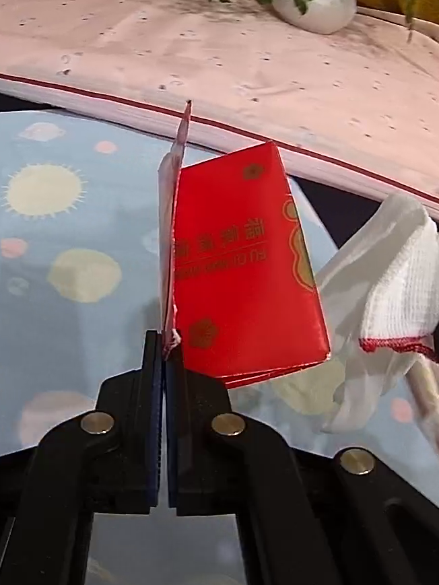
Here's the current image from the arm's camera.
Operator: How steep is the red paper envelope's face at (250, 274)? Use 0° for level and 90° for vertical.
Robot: 30 degrees
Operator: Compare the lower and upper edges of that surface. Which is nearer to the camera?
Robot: lower
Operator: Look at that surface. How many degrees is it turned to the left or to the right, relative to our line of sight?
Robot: left by 11 degrees
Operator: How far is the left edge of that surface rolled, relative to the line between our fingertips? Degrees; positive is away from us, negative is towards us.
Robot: 22
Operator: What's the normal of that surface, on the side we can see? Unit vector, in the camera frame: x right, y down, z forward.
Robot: x=-0.24, y=-0.35, z=-0.90
